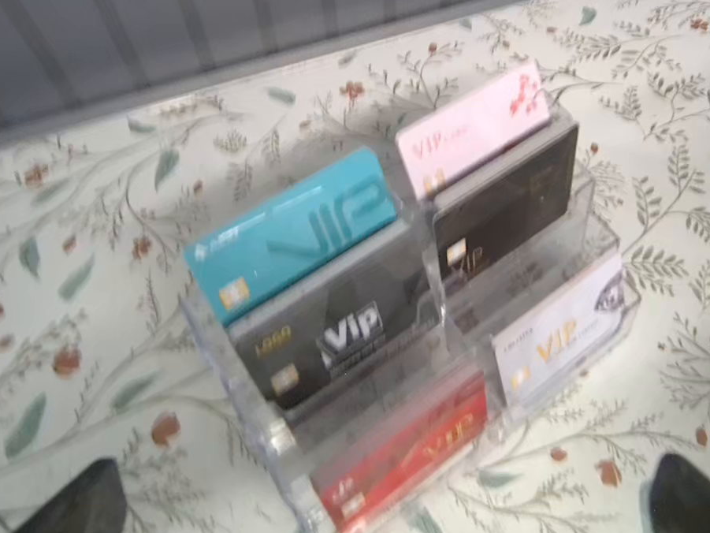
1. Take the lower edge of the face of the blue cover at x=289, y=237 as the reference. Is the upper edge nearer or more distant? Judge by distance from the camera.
Nearer
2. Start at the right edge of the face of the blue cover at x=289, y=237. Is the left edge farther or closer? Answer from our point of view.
Closer
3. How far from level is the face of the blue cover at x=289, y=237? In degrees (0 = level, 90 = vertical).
56 deg
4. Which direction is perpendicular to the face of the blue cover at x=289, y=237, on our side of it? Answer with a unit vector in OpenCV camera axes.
(0.37, 0.34, -0.87)
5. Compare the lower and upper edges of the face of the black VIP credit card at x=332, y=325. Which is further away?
Lower
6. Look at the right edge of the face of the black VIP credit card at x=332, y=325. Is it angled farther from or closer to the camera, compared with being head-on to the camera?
Farther
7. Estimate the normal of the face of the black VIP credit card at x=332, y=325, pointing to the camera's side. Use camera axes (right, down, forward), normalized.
(0.41, 0.47, -0.79)
